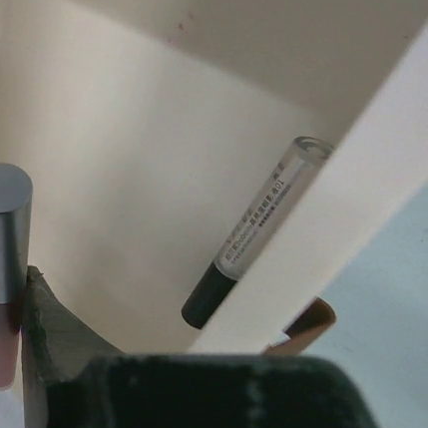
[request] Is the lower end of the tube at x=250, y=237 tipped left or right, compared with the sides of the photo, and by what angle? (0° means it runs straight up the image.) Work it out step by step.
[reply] Ends: lower x=188, y=324; upper x=318, y=139
Result: 35 degrees left
